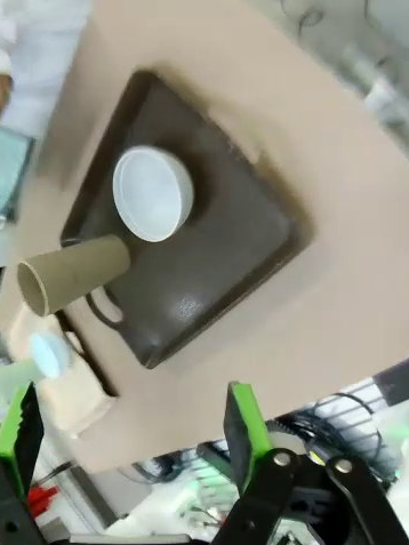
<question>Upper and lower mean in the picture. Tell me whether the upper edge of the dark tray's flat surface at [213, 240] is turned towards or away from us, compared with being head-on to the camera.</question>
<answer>towards</answer>
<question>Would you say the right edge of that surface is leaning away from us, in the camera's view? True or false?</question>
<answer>false</answer>
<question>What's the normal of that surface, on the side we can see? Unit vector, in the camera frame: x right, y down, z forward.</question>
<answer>(-0.61, 0.34, -0.71)</answer>
